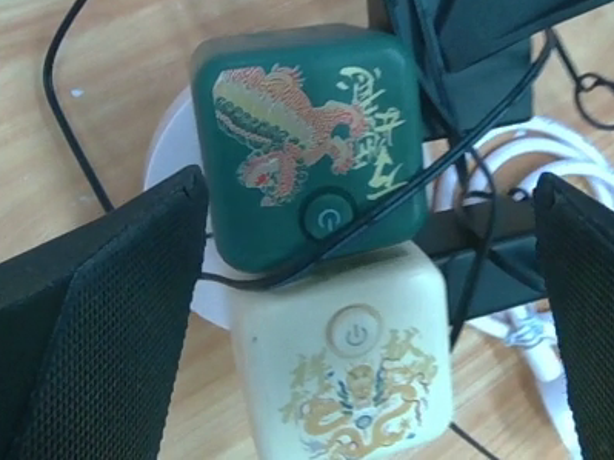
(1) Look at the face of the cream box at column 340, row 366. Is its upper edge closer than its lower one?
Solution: Yes.
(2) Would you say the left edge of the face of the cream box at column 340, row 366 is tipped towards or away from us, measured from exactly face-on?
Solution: Towards.
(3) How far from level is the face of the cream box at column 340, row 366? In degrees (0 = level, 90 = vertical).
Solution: 22°.
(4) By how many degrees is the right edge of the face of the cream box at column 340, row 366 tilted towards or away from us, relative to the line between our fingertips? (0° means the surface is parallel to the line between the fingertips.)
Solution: 16° away.
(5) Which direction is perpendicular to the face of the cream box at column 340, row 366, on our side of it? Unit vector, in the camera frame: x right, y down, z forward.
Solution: [0.17, 0.34, -0.92]
